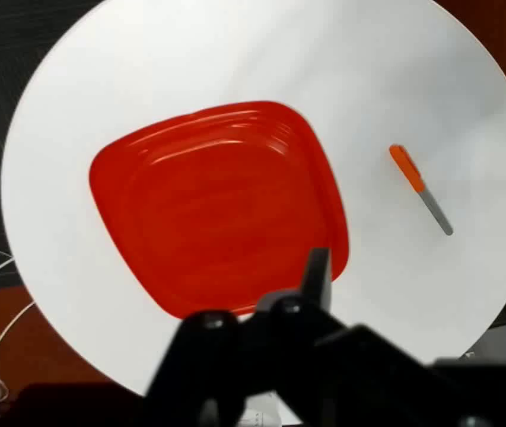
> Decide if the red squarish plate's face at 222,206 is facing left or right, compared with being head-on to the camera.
left
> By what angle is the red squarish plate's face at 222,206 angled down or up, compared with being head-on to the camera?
23 degrees down
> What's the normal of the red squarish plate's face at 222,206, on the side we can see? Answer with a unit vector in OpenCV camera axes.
[-0.10, 0.40, -0.91]
